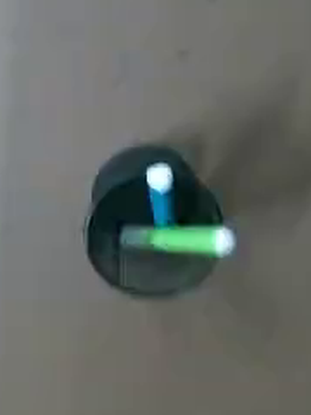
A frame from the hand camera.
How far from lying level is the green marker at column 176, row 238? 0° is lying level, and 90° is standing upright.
18 deg
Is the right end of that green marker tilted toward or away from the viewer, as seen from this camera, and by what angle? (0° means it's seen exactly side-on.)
12 deg toward the viewer
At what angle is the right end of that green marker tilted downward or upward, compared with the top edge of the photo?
2 deg downward
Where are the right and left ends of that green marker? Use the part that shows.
column 234, row 240 and column 120, row 236
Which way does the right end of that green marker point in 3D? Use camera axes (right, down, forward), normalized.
x=0.97, y=0.02, z=-0.24
